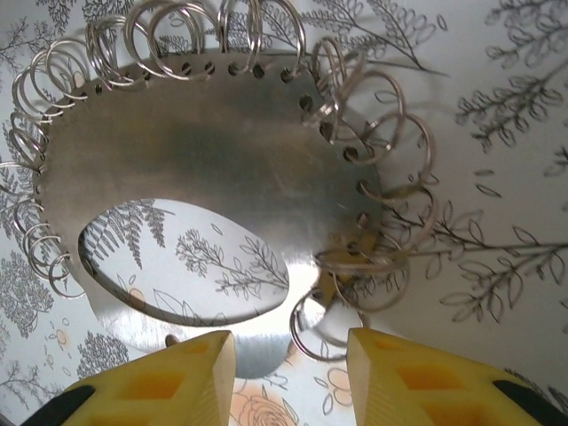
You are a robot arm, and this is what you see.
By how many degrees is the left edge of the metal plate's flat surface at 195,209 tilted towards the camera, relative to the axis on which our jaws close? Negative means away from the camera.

-29

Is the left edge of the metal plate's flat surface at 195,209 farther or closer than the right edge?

Farther

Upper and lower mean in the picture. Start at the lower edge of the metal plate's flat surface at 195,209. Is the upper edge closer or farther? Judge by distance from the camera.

Closer

